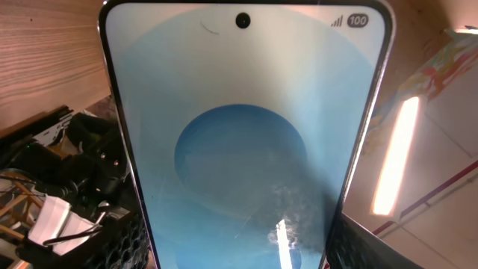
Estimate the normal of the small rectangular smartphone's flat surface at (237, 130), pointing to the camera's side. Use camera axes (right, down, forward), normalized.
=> x=-0.04, y=0.42, z=-0.91
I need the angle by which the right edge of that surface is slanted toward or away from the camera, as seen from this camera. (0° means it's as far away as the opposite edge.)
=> Toward by 3°
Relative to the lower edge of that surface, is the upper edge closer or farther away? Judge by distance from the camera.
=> Closer
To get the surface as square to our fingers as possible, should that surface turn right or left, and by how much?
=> Turn it right by 2°
